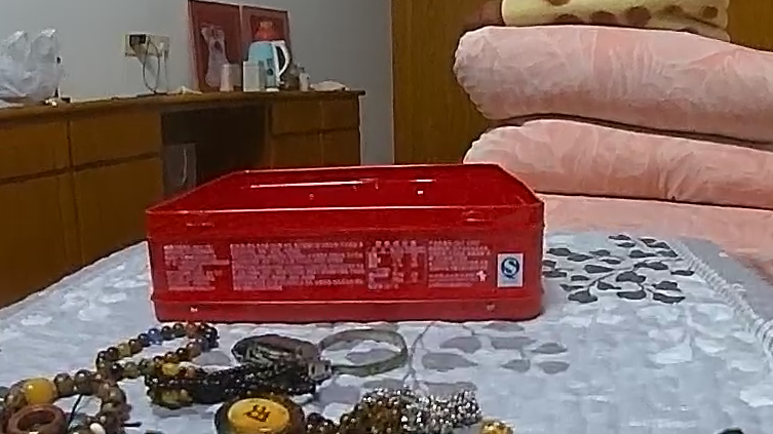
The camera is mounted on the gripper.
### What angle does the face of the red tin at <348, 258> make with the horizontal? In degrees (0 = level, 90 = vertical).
90 deg.

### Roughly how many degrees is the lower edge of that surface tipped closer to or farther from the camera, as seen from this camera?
Farther by 14 deg.

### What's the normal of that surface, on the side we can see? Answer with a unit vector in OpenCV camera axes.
x=-0.04, y=0.17, z=-0.98

